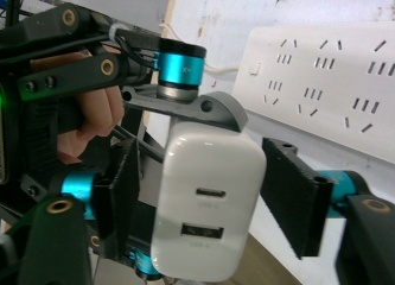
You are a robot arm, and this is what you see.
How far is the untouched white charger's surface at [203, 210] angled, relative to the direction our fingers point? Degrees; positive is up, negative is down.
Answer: 0
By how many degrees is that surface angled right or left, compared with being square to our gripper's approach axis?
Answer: 5 degrees left
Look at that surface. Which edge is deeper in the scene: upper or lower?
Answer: the lower edge
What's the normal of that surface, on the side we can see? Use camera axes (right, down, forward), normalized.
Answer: x=0.01, y=0.31, z=-0.95
